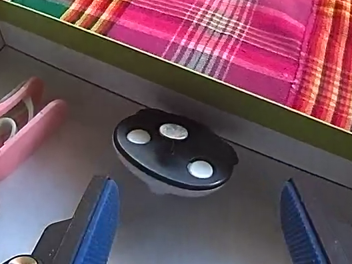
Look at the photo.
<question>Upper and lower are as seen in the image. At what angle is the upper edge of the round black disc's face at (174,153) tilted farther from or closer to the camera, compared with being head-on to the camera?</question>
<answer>Farther by 47°.</answer>
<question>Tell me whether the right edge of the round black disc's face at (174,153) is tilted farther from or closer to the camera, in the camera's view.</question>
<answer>Farther.</answer>
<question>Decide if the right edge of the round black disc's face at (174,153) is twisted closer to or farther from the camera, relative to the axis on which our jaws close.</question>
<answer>Farther.</answer>
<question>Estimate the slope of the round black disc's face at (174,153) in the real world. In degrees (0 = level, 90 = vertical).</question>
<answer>21°.</answer>
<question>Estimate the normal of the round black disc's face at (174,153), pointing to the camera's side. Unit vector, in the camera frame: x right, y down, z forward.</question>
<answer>[0.17, -0.75, -0.64]</answer>
